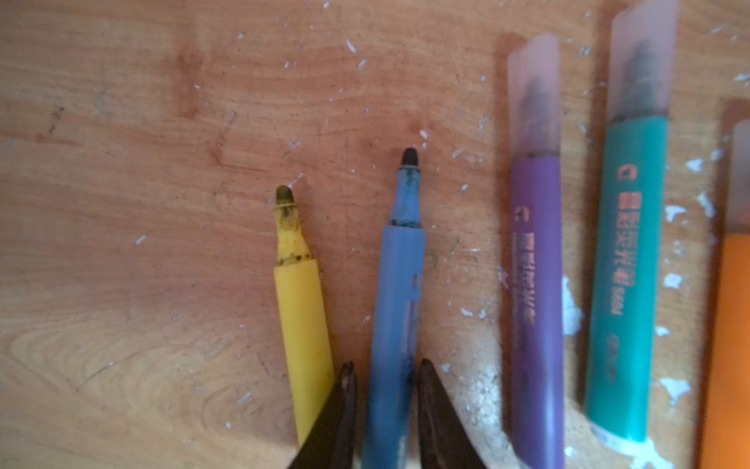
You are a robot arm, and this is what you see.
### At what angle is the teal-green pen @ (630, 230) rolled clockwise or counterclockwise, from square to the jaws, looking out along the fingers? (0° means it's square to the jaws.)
clockwise by 6°

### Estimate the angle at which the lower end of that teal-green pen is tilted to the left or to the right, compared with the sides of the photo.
to the left by 4°

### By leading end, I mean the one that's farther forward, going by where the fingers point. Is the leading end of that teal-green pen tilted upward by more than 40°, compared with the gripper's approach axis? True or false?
true

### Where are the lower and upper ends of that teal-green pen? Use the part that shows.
(613, 449) and (647, 1)

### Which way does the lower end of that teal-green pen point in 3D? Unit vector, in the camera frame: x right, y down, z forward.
x=-0.09, y=1.00, z=0.02

